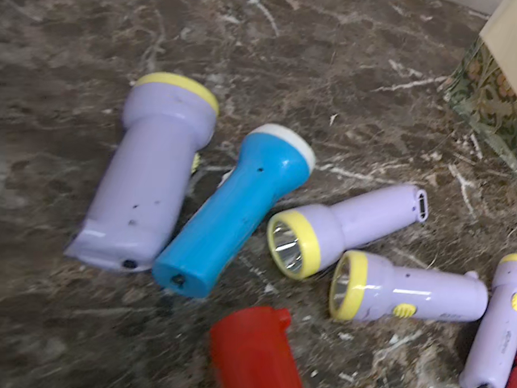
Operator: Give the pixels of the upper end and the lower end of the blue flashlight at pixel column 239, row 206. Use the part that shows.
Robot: column 294, row 132 and column 175, row 292
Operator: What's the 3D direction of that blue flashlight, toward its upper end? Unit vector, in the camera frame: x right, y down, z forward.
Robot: (0.47, -0.74, 0.49)
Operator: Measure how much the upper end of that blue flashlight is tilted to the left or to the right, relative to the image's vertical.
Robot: 37 degrees right
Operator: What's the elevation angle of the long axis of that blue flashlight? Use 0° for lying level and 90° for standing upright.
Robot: 5 degrees
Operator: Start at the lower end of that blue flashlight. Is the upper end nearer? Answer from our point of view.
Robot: no
